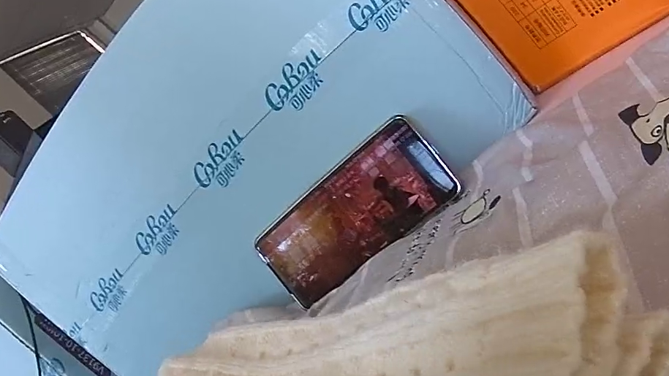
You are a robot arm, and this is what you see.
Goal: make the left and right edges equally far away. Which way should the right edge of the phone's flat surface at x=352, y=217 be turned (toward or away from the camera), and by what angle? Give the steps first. Normal (right, down, forward): x=-0.36, y=0.03, z=-0.93
Result: Turn it away from the camera by 20 deg.
